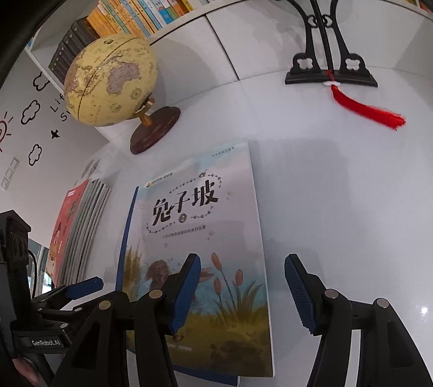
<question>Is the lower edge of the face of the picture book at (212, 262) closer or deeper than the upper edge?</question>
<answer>closer</answer>
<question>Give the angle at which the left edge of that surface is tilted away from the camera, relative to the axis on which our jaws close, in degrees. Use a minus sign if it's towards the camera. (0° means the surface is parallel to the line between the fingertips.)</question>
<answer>21</answer>
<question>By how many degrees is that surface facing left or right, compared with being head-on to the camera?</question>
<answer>30° left</answer>
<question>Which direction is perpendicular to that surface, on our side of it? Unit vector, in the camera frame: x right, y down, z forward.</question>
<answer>(-0.46, -0.51, -0.73)</answer>
